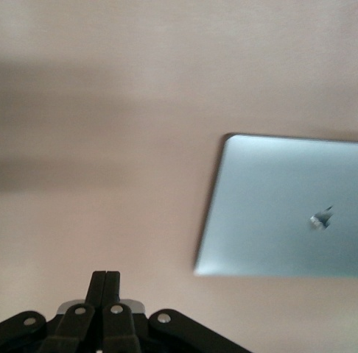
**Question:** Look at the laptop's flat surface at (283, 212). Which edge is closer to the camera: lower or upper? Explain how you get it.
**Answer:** Normal (right, down, forward): (0.23, 0.43, -0.87)
Result: Upper

